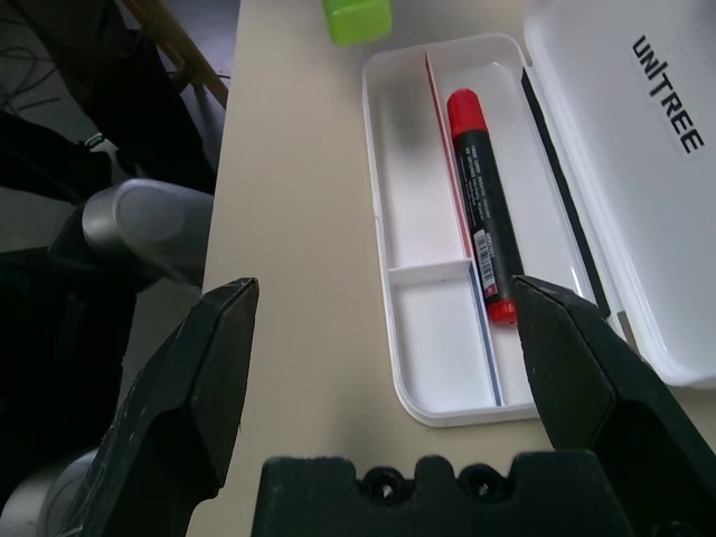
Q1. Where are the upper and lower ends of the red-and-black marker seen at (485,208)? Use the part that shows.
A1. (462,88) and (507,323)

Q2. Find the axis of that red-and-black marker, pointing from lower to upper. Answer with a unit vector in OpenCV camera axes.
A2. (-0.03, -0.90, 0.44)

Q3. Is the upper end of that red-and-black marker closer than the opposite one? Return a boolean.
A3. false

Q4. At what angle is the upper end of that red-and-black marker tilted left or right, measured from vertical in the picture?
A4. left by 11°

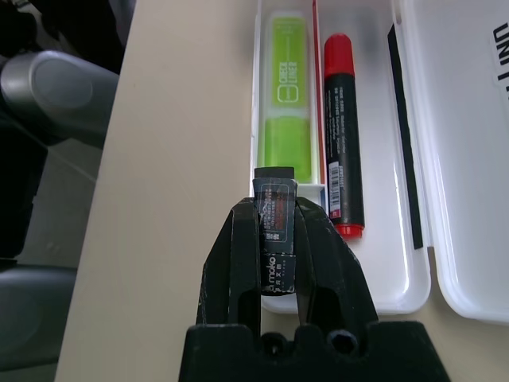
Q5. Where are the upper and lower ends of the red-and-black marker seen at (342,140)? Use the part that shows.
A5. (337,34) and (346,239)

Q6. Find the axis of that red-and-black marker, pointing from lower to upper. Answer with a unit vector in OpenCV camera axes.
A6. (0.04, -0.96, 0.28)

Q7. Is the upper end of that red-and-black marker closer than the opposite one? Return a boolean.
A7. false

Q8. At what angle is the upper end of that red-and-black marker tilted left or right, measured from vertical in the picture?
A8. left by 3°

